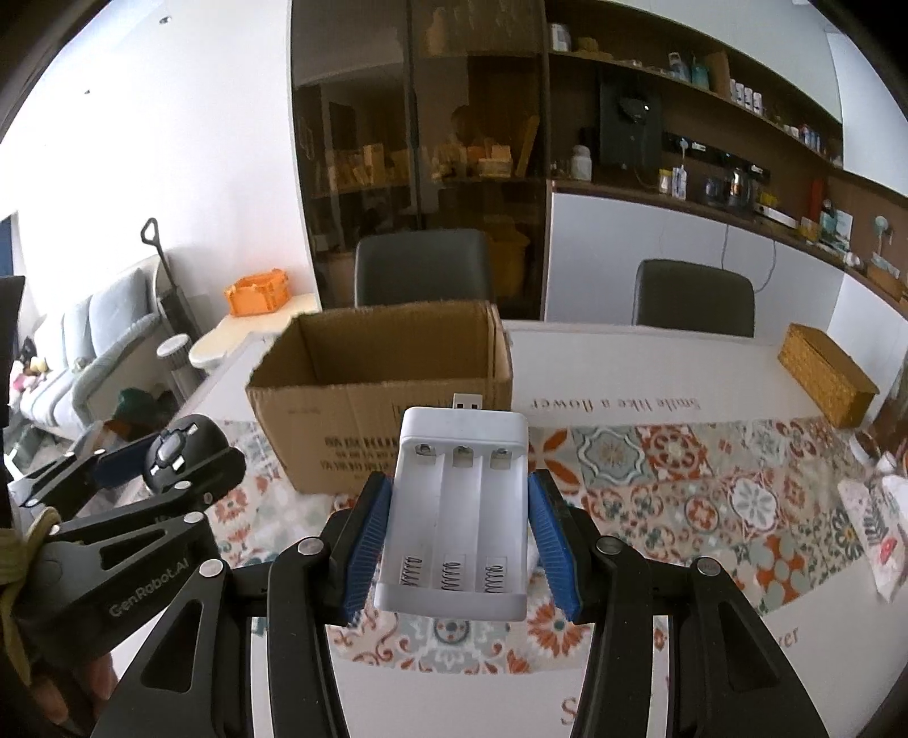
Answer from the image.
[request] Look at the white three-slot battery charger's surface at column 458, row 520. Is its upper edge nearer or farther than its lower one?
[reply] Farther.
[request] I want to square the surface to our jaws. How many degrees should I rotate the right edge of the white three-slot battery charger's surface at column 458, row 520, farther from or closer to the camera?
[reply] Turn it 1 deg closer to the camera.
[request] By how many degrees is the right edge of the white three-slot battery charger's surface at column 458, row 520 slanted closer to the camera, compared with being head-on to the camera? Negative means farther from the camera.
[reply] -1
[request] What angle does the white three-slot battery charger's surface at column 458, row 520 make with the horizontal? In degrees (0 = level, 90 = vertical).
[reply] 15 deg.
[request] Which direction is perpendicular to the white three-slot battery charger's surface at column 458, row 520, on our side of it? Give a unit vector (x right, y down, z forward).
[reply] x=0.01, y=-0.66, z=-0.75
